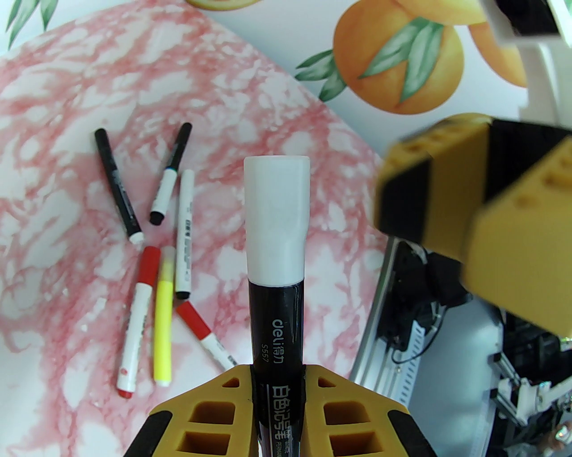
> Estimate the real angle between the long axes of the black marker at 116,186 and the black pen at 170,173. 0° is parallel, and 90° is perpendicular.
38 degrees
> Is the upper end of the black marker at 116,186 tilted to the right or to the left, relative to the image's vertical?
left
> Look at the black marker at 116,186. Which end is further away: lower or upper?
upper
